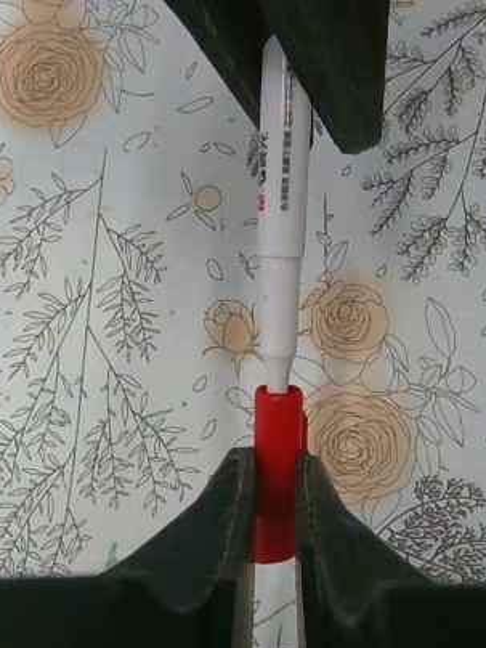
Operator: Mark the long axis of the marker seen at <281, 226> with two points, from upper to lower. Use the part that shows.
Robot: <286, 37> and <276, 393>
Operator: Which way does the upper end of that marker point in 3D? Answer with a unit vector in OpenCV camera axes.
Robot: [0.02, -0.99, -0.16]
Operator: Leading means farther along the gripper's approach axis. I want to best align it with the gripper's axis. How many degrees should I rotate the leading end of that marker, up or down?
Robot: turn it down by 55°
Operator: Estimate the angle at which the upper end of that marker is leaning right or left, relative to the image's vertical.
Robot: right by 2°
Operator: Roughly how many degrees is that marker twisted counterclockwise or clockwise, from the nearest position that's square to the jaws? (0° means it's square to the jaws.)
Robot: clockwise by 2°
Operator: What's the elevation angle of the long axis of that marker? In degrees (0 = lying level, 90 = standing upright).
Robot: 20°
